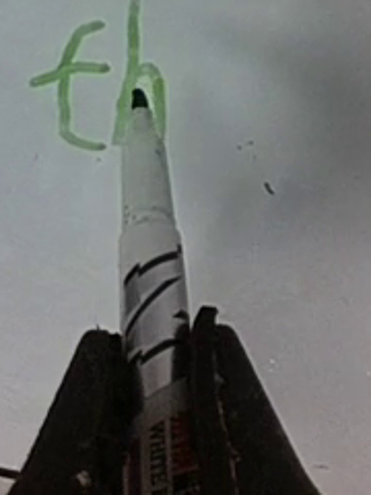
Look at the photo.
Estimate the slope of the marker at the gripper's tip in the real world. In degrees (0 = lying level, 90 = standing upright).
31°.
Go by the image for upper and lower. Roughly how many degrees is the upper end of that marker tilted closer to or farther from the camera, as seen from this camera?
Farther by 50°.
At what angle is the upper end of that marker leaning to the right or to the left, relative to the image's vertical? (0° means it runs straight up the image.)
Left by 4°.
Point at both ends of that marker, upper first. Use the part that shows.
(140, 89) and (170, 493)
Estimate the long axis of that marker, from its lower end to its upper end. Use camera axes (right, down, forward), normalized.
[-0.09, -0.66, 0.74]
